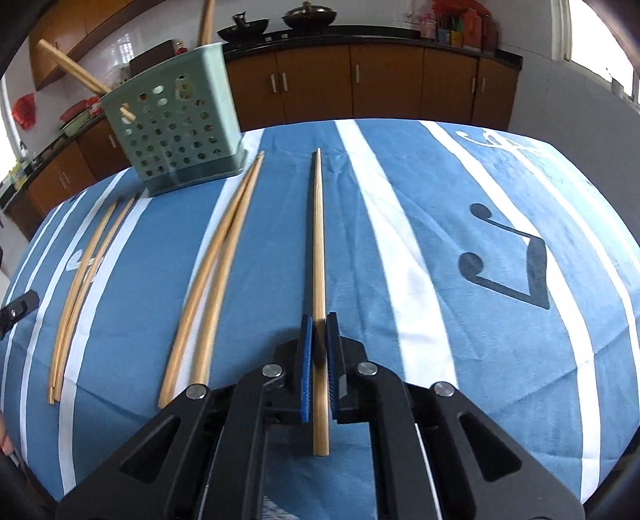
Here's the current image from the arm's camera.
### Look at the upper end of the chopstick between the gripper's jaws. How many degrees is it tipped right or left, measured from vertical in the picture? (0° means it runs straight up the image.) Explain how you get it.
Ends: upper x=317, y=148; lower x=320, y=455
Result: left by 1 degree

